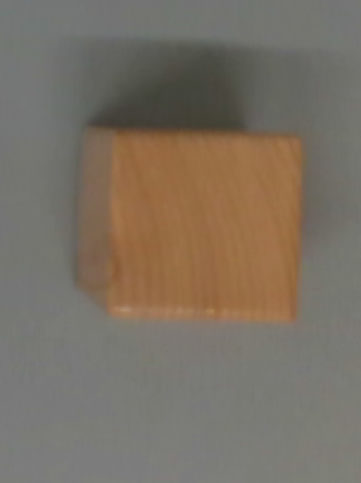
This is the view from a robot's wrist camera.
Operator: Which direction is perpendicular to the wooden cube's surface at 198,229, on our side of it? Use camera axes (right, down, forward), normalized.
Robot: x=0.21, y=0.11, z=-0.97
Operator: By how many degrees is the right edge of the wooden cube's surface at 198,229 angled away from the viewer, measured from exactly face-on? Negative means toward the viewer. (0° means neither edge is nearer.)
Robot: 13
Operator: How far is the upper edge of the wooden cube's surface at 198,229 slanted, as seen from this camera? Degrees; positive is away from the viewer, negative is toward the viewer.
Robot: -6
